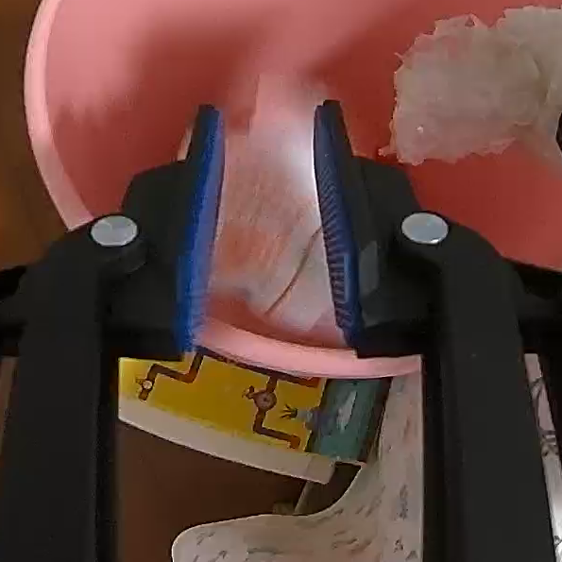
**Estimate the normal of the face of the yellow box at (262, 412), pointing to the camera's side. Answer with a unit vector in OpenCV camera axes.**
(0.10, -0.26, -0.96)

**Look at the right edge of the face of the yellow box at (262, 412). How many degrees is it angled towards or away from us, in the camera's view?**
4 deg away from us

